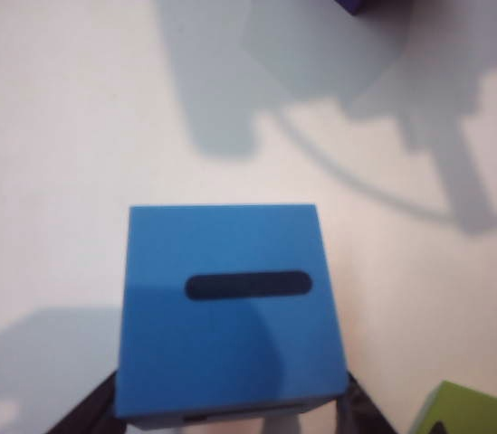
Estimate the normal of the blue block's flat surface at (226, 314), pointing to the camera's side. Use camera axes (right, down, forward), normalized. [0.08, -0.50, -0.86]
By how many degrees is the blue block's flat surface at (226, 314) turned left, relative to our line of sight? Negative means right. -2
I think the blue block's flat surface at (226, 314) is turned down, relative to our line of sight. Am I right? No
